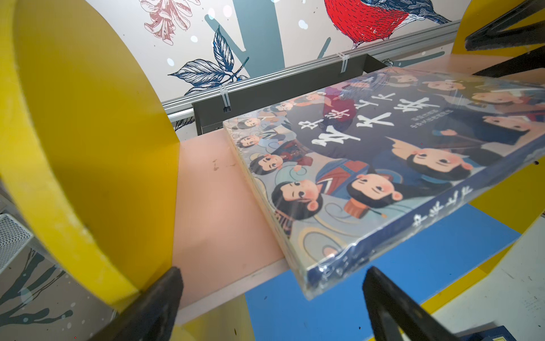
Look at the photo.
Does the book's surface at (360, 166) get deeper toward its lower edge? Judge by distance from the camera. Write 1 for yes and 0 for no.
0
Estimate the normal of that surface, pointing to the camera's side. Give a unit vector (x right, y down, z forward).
(-0.18, -0.80, -0.57)
